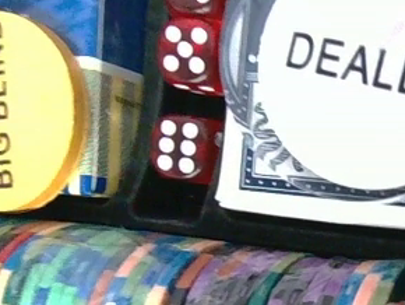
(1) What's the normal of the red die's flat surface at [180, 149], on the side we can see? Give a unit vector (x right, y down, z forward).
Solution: x=-0.51, y=-0.10, z=-0.85
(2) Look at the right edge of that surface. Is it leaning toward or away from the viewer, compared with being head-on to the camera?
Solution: toward
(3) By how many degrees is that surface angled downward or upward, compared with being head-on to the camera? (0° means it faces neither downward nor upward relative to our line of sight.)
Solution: up by 7°
